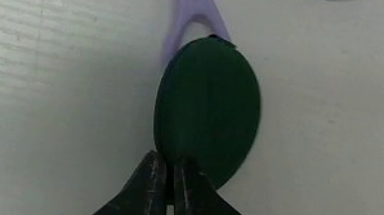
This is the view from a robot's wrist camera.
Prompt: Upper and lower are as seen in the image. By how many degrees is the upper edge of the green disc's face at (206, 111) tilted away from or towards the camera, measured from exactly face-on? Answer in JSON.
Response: {"direction": "towards", "degrees": 5}

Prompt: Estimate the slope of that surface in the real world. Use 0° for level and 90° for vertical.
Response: 10°.

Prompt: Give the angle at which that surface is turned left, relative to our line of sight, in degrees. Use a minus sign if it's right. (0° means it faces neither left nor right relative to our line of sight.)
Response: -27

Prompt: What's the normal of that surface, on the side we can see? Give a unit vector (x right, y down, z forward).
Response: [0.42, 0.07, -0.90]

